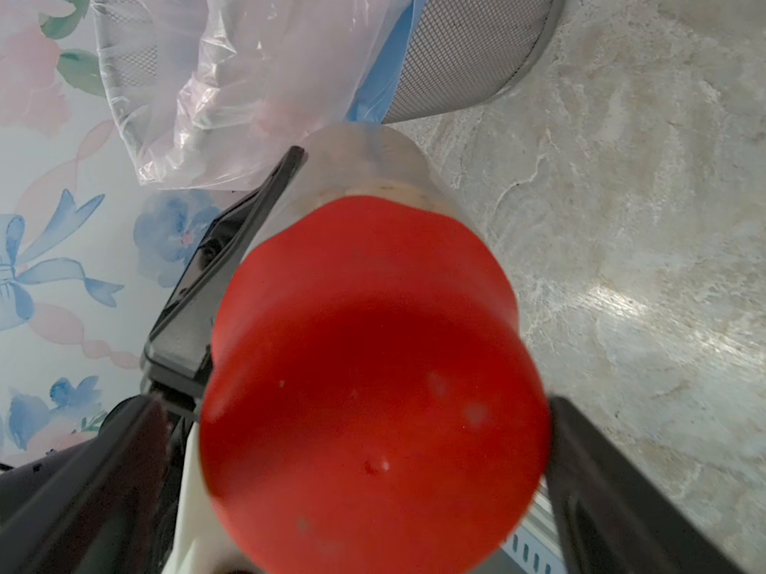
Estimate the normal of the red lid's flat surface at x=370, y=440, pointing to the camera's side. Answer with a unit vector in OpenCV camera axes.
x=0.09, y=0.43, z=-0.90
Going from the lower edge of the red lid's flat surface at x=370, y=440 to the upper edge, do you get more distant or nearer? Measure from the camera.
nearer
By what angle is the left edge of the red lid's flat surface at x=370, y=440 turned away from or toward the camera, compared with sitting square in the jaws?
toward by 2°
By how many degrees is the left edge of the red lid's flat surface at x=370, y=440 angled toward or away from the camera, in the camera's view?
toward by 5°
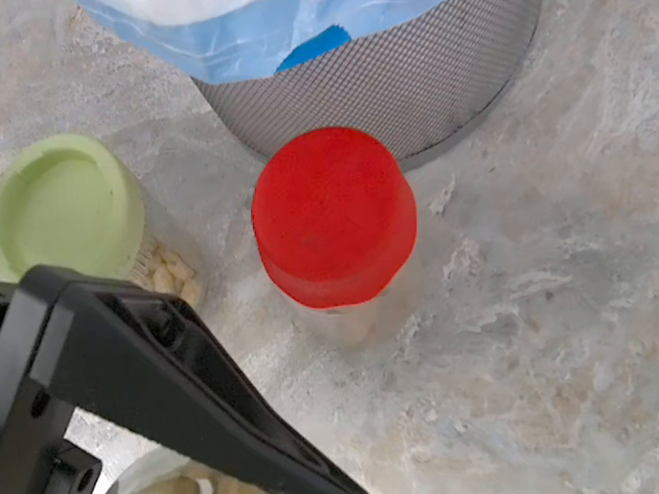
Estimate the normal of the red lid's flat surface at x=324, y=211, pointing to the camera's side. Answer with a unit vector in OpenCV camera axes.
x=-0.15, y=-0.26, z=-0.95
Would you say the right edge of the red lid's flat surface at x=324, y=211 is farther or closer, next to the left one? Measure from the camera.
closer
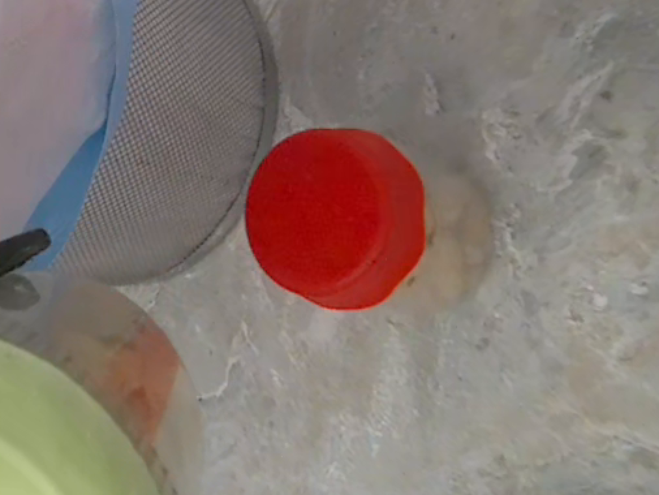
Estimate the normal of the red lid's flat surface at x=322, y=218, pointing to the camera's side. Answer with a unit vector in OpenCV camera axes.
x=-0.39, y=-0.03, z=-0.92
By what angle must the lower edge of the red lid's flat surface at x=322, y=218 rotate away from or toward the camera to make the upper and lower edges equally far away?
turn it away from the camera by 3°
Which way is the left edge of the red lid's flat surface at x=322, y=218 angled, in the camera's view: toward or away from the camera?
away
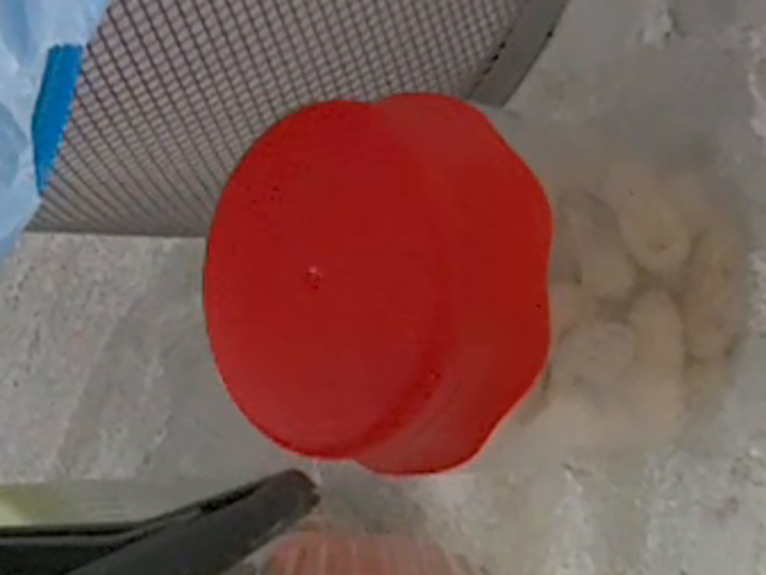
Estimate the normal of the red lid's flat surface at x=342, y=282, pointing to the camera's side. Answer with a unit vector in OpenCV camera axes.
x=-0.56, y=-0.04, z=-0.83
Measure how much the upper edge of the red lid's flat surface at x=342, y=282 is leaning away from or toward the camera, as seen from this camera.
away by 3°
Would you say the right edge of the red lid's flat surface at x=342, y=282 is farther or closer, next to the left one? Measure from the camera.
closer
